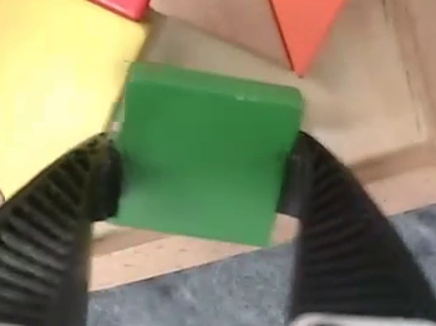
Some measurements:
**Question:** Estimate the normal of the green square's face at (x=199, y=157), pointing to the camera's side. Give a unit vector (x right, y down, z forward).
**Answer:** (-0.02, 0.43, -0.90)

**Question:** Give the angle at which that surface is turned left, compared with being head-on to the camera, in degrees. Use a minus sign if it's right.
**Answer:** 3

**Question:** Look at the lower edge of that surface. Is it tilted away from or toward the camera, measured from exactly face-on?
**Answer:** away

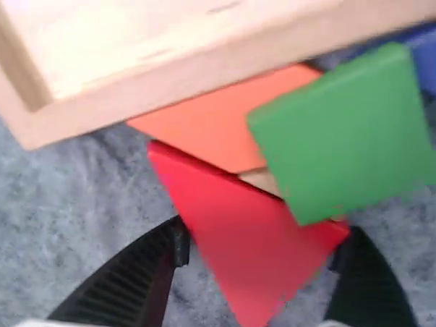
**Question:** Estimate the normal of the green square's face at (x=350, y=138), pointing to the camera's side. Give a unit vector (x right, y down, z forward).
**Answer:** (-0.12, 0.48, -0.87)

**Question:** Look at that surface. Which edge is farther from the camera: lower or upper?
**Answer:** lower

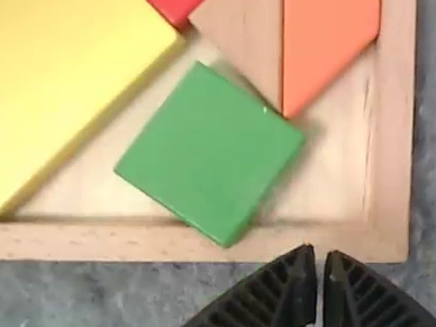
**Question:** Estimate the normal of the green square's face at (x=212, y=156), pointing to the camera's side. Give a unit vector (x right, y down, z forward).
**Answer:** (-0.21, -0.03, -0.98)

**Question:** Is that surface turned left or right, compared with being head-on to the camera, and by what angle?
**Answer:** 13 deg left

